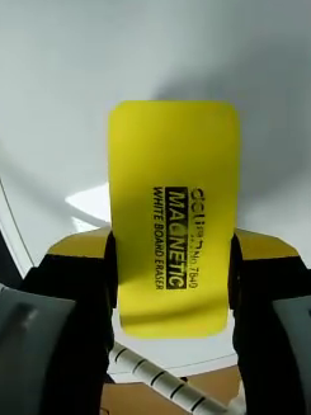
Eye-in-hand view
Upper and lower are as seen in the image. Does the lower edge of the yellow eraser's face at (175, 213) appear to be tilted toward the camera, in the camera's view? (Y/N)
N
